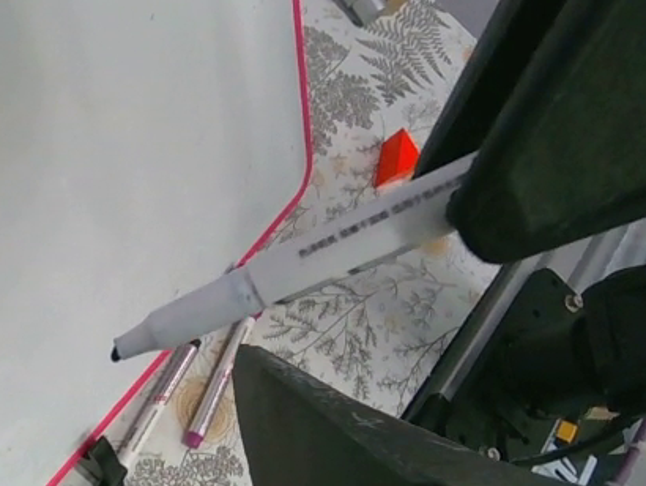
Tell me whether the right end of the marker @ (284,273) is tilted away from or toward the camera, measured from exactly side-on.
Toward.
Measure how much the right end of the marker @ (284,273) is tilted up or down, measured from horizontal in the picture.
Up by 25°.
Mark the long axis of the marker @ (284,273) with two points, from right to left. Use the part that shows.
(488,177) and (108,356)
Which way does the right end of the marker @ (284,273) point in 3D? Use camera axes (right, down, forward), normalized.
[0.89, -0.45, -0.08]
